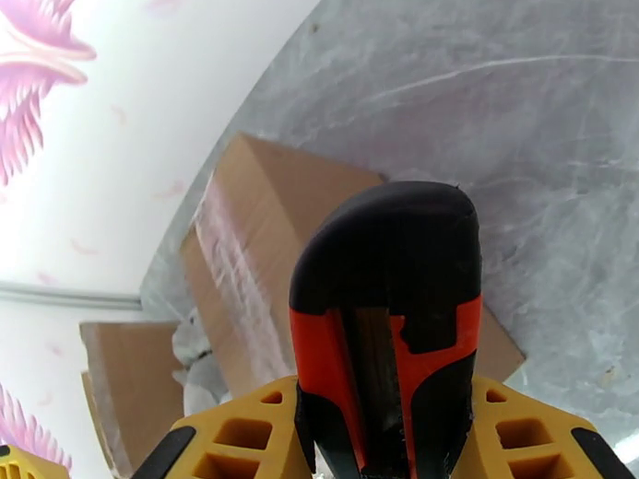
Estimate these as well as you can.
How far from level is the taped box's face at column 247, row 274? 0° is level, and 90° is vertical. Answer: 1 degree
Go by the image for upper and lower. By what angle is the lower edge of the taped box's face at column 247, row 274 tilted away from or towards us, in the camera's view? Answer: 0 degrees
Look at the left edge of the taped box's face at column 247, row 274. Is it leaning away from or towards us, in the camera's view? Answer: Away from us
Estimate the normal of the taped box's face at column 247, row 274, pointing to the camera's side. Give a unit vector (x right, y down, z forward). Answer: x=-0.73, y=-0.06, z=-0.69
